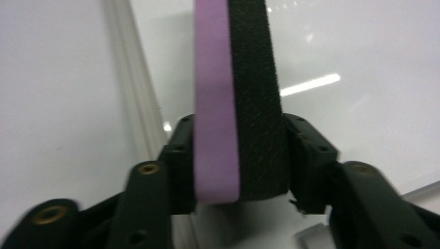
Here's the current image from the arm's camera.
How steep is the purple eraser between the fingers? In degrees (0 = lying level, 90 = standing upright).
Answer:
2°
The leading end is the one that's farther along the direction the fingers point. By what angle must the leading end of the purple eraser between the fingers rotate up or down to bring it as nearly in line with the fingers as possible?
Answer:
Turn it 56° down
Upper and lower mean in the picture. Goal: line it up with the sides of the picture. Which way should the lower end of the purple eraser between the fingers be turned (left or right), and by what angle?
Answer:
Turn it 1° left
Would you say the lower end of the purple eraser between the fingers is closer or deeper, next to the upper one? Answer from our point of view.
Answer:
Closer
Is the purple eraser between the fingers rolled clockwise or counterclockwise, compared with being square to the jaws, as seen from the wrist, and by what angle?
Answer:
2° counterclockwise
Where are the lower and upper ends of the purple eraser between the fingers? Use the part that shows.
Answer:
<217, 202> and <213, 0>
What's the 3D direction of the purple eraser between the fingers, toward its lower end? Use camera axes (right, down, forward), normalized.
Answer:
(0.02, 0.96, -0.28)
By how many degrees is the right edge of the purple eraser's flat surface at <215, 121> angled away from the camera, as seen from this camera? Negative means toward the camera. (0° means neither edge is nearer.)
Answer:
1
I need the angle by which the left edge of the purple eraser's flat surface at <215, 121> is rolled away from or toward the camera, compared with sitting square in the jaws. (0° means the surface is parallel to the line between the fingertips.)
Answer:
2° toward
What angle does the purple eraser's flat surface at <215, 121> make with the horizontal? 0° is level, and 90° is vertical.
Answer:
6°
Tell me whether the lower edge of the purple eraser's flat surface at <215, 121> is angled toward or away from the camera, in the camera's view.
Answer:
Toward
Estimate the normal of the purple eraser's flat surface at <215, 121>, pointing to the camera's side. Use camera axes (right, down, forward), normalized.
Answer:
(0.04, -0.28, -0.96)
